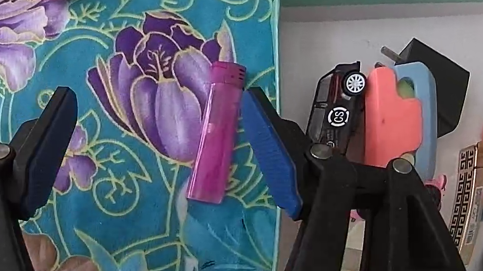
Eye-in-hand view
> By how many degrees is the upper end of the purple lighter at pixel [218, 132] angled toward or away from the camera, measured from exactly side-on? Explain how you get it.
Ends: upper [229, 62]; lower [203, 201]
Axis, lower to upper (right, down, forward): [0.14, -0.99, 0.10]
Result: Away from the camera by 6 deg.
